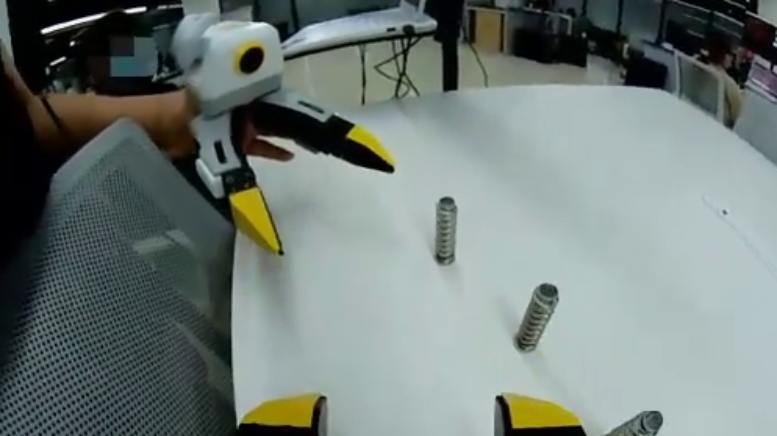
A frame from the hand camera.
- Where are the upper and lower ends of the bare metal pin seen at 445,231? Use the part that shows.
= 447,197 and 444,264
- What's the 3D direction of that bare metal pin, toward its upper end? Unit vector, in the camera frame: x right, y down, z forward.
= (-0.07, -0.81, -0.58)
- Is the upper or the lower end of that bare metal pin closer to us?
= Upper.
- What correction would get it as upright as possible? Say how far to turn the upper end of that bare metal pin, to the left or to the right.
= Turn it left by 1°.
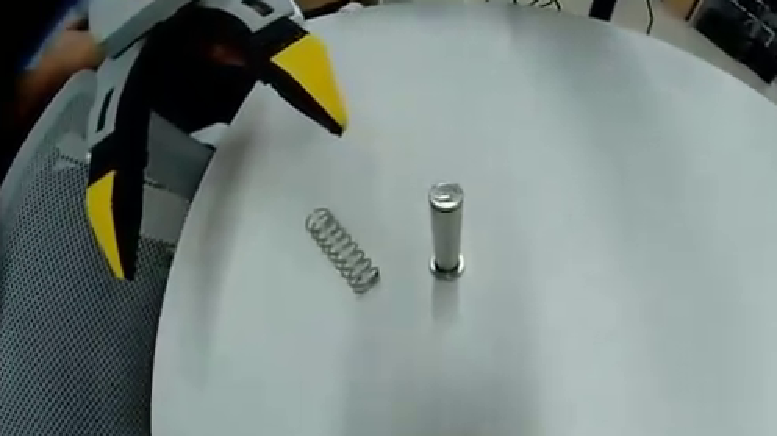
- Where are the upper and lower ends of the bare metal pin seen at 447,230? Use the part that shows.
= 446,183 and 447,277
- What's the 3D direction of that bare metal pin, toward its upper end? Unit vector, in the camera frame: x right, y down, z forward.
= (-0.17, -0.55, -0.82)
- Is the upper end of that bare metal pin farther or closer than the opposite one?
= Closer.
